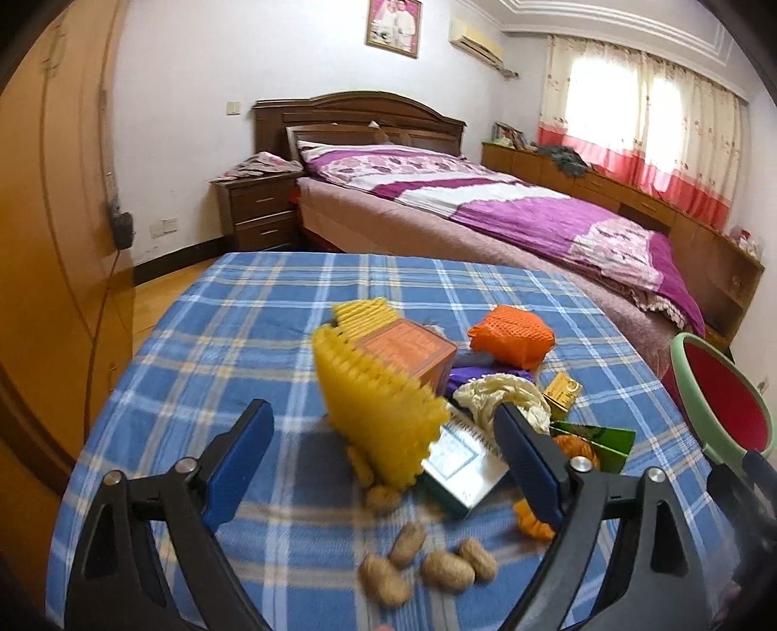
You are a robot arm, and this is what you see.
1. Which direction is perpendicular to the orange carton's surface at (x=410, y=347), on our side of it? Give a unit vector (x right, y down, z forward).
[0.09, -0.84, -0.54]
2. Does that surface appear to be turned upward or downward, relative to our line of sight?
up
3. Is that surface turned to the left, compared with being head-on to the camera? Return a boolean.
false
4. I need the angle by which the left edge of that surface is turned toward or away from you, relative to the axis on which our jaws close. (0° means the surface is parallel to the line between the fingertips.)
toward by 4 degrees
